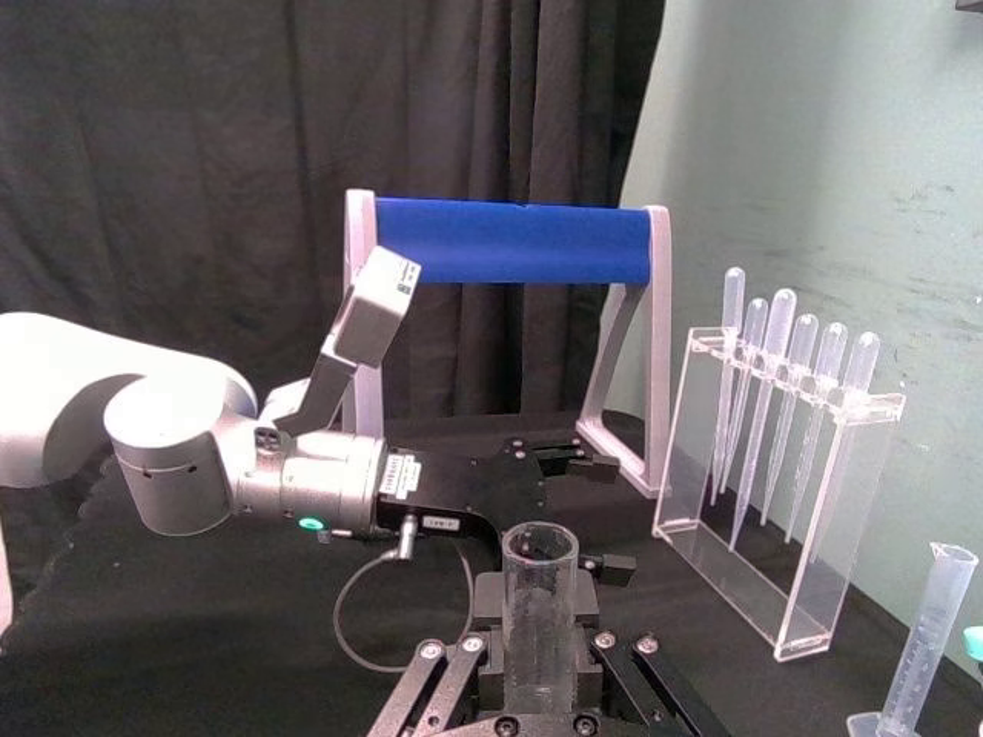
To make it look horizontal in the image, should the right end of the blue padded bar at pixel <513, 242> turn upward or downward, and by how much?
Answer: Turn it 3° upward.
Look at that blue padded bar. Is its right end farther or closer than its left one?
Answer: Farther.
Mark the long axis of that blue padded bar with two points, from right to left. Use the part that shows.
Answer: <652, 251> and <375, 235>
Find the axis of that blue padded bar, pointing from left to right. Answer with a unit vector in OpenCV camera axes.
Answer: [0.94, -0.01, 0.33]
